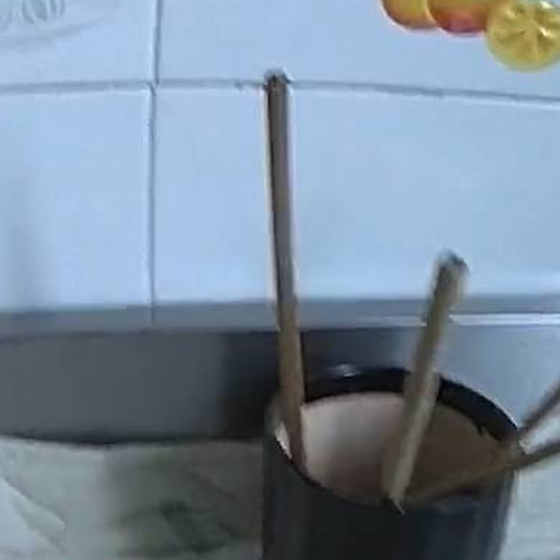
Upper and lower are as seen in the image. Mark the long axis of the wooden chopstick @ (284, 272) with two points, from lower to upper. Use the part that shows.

(298, 473) and (275, 71)

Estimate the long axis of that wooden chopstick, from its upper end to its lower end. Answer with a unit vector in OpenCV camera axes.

(0.06, 0.88, 0.47)

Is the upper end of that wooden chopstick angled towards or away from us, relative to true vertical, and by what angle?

towards us by 3°

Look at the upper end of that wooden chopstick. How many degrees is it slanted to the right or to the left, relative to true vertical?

to the left by 6°

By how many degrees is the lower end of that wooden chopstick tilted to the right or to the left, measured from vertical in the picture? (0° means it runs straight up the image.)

to the right by 3°

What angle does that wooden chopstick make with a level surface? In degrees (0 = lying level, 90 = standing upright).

83°

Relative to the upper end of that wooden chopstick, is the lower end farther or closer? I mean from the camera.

farther

